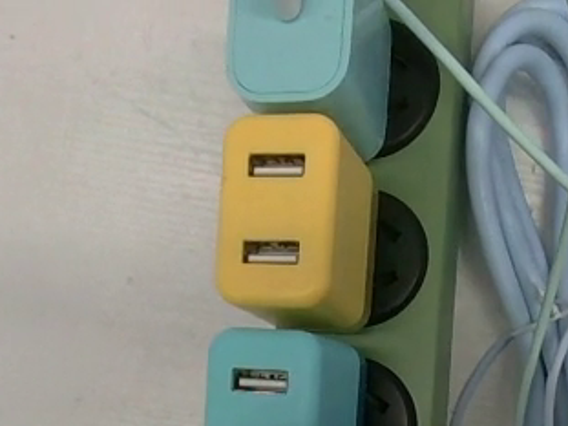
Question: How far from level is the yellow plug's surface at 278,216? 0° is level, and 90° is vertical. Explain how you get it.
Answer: Normal (right, down, forward): (-0.25, -0.27, -0.93)
Up: (-0.20, -0.08, -0.98)
Result: 12°.

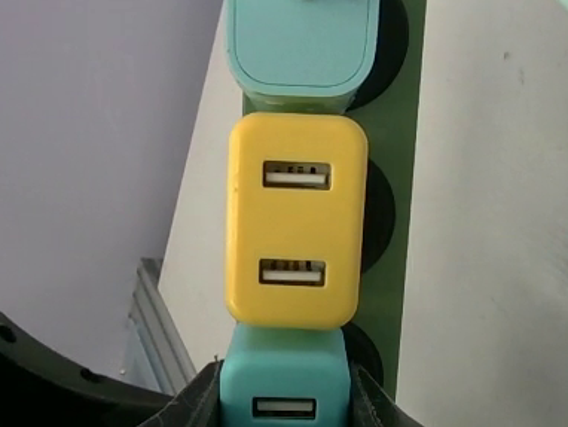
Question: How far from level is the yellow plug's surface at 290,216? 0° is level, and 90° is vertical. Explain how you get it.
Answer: Normal (right, down, forward): (-0.04, 0.03, -1.00)
Up: (-0.86, -0.05, -0.52)
Result: 57°.

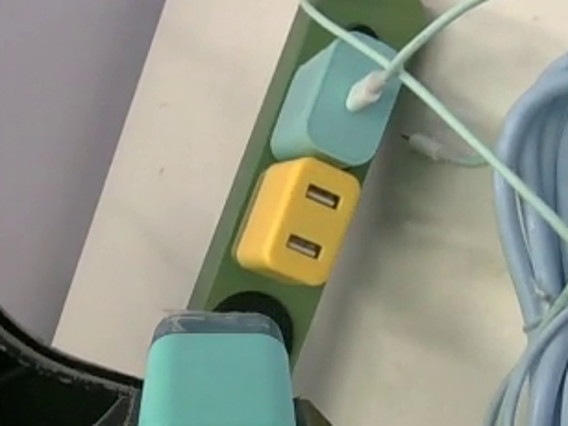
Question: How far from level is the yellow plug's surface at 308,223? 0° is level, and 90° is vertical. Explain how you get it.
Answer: Normal (right, down, forward): (0.35, 0.03, -0.94)
Up: (-0.77, -0.20, -0.60)
Result: 73°.

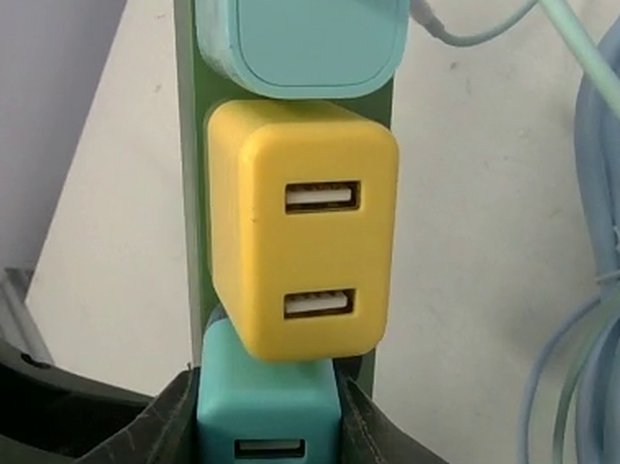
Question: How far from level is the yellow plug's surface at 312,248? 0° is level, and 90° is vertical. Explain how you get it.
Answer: Normal (right, down, forward): (0.12, 0.21, -0.97)
Up: (-0.70, -0.13, -0.71)
Result: 55°.

